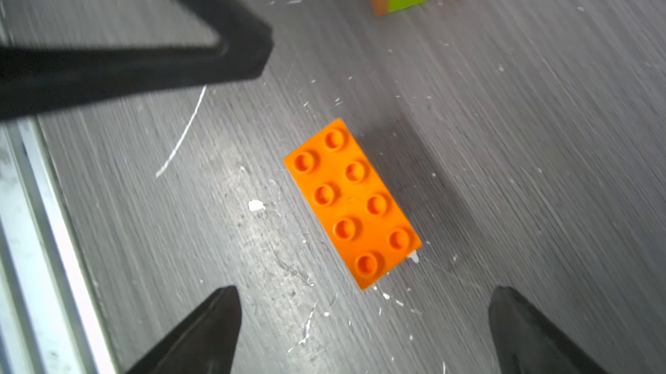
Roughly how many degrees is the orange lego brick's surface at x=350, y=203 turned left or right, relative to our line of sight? 7° left
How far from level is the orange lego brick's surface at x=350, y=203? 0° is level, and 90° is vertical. 3°
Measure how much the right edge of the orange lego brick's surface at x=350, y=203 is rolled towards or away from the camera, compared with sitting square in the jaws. 2° towards the camera
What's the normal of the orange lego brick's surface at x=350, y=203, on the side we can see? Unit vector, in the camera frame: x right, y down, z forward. (-0.17, 0.04, -0.98)
